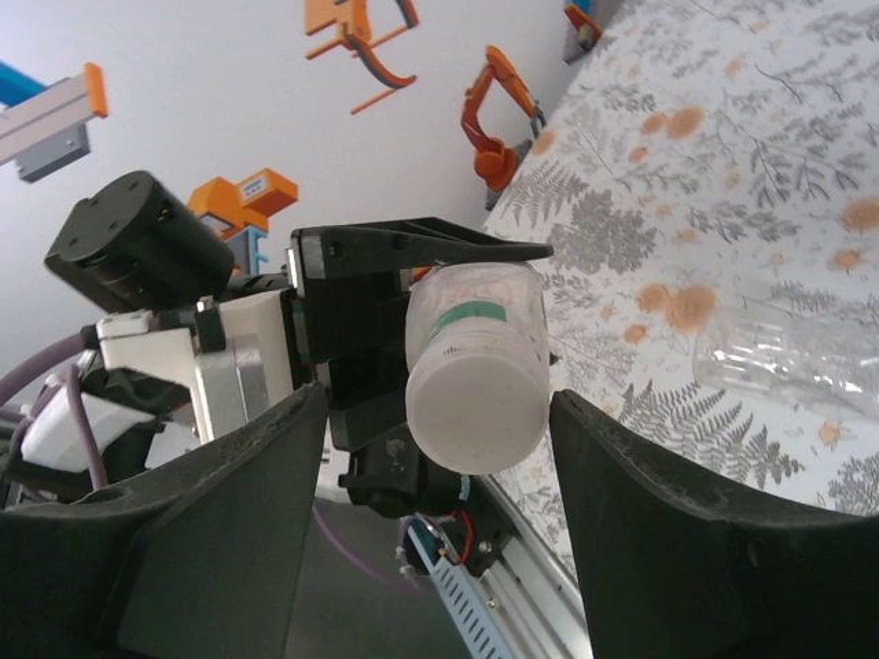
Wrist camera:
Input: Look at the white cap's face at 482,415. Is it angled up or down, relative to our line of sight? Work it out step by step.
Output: Normal (right, down, forward): (-0.10, 0.28, -0.95)
Result: down
